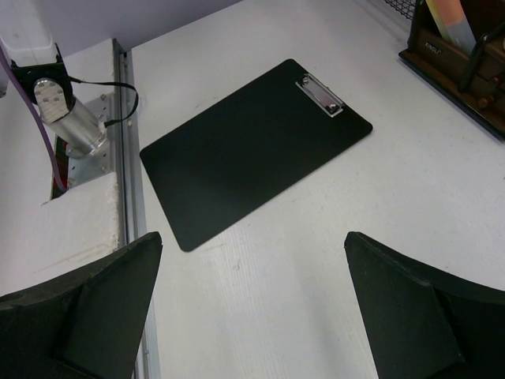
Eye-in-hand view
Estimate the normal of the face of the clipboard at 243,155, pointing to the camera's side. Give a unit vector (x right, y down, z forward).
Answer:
(-0.26, -0.48, -0.84)
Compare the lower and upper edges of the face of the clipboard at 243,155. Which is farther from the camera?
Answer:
upper
